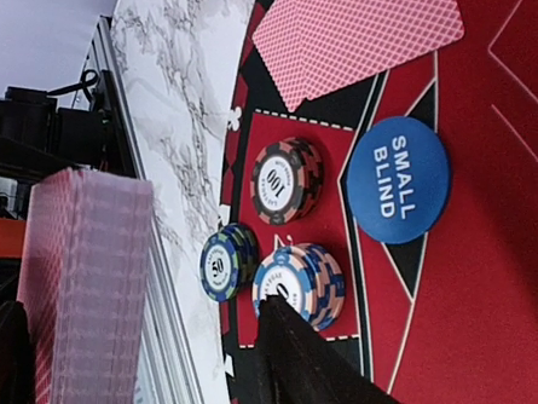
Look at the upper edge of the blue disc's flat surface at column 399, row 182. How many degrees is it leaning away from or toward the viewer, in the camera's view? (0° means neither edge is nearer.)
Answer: 3 degrees away
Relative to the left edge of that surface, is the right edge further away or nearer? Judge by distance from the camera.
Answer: Nearer
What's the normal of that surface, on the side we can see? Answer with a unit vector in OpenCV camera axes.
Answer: x=-0.76, y=-0.03, z=-0.65
